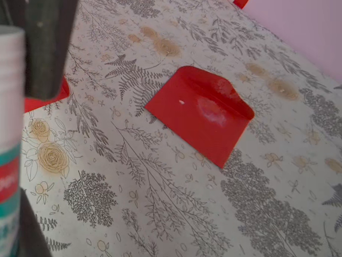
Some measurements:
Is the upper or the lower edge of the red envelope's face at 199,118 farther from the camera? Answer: upper
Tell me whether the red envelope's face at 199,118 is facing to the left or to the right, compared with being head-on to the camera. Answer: right
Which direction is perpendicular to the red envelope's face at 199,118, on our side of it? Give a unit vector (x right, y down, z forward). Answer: x=0.50, y=-0.49, z=-0.72
